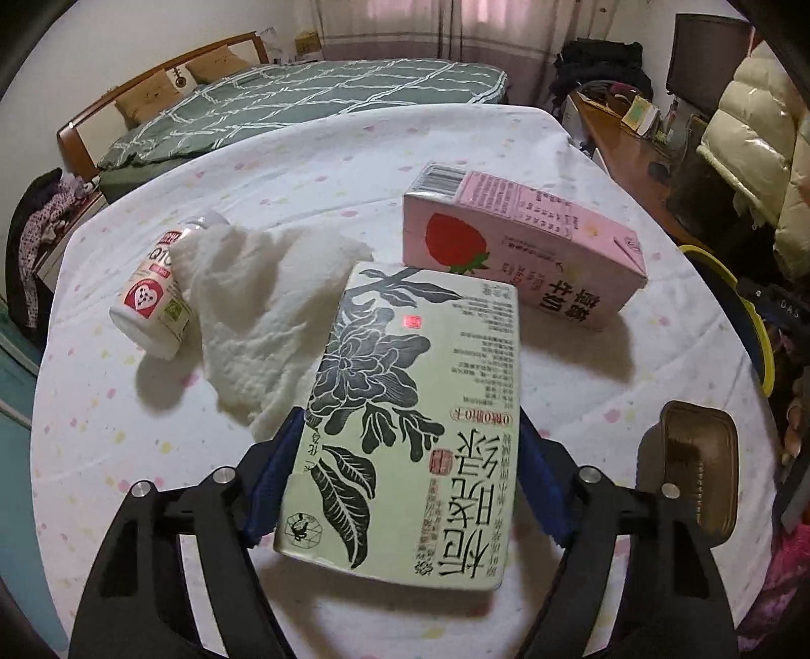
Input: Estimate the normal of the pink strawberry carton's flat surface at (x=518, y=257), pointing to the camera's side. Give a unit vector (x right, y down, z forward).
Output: [-0.36, 0.78, -0.52]
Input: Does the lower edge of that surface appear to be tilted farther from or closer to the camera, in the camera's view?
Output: Farther
